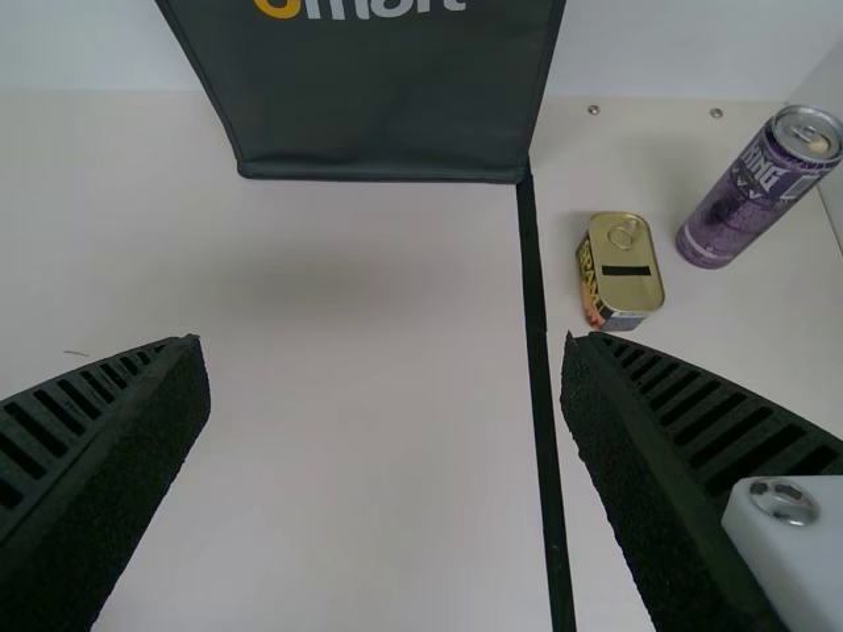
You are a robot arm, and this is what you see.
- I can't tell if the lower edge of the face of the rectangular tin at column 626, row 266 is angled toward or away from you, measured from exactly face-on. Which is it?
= Toward
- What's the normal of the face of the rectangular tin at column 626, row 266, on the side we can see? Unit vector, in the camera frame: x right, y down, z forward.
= [0.01, -0.42, -0.91]
